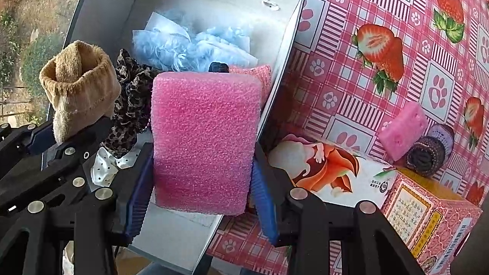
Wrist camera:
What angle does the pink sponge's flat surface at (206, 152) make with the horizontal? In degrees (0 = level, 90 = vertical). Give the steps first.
Normal (right, down, forward): [0.07, 0.34, -0.94]
Up: [-0.04, 0.23, -0.97]
Result: 10°.

